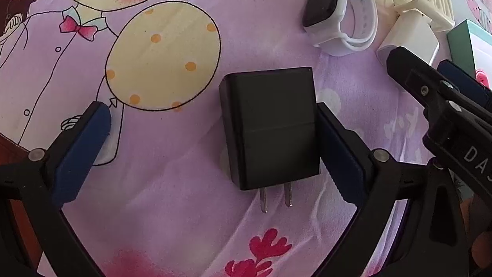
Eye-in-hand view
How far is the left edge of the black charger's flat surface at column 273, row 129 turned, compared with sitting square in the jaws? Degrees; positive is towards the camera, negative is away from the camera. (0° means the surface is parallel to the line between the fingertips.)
6

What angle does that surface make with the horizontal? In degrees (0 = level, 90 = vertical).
8°

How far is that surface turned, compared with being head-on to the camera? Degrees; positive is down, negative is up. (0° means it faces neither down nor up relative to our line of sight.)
6

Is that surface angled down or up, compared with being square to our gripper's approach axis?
up

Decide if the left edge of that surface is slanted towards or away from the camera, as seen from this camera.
towards the camera

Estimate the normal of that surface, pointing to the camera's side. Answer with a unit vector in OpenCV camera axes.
x=0.27, y=0.14, z=-0.95

